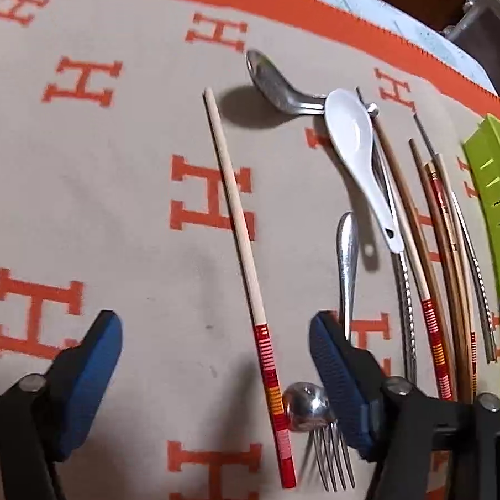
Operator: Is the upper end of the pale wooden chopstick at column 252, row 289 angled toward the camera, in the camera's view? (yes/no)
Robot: No
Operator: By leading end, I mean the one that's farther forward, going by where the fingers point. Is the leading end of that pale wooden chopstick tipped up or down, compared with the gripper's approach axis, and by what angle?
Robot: Up by 56°
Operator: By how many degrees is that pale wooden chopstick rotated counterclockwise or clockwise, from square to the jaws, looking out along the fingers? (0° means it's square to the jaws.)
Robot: Counterclockwise by 13°
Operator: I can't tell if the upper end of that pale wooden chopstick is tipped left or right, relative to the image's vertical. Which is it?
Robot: Left
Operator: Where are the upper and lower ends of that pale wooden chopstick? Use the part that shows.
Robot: column 207, row 88 and column 290, row 488
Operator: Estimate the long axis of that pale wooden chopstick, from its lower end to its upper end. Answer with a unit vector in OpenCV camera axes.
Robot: x=-0.21, y=-0.95, z=0.24
